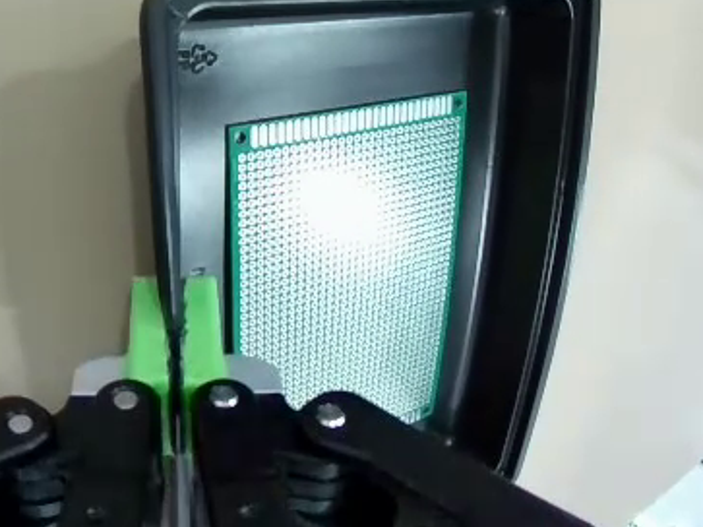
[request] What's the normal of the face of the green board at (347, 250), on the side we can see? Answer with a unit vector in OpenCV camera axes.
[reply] [0.55, 0.39, -0.74]
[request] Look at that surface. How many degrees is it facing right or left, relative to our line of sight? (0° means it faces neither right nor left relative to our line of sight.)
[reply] Right by 36°
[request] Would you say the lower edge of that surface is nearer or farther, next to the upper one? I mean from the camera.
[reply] Farther
